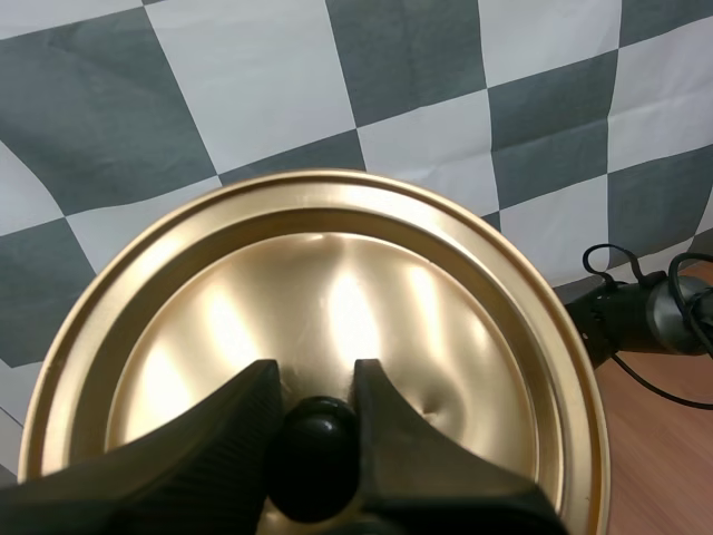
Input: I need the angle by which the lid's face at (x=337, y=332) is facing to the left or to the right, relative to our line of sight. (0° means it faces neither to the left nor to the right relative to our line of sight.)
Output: 3° to the left
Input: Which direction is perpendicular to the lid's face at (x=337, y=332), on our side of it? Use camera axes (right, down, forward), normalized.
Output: x=-0.01, y=-0.18, z=-0.98
